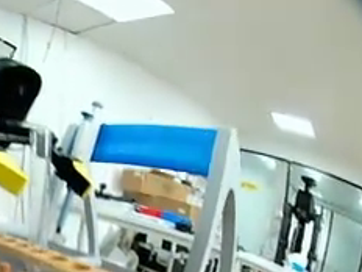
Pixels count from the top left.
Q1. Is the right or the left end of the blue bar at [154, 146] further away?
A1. The left end

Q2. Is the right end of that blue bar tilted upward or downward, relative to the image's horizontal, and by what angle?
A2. Downward by 6°

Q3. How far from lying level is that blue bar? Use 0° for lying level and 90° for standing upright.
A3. 1°

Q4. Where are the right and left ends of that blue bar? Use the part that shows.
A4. [217, 156] and [91, 143]

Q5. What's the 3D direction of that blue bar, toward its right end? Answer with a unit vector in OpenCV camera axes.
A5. (0.86, 0.02, -0.50)

